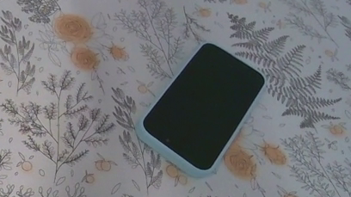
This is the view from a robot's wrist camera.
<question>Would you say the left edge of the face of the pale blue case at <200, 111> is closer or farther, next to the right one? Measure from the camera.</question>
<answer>closer</answer>
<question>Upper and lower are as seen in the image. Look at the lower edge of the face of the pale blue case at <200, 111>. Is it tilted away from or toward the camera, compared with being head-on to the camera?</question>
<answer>toward</answer>
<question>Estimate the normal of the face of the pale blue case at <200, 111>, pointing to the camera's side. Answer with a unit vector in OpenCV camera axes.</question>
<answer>x=0.46, y=-0.55, z=-0.70</answer>
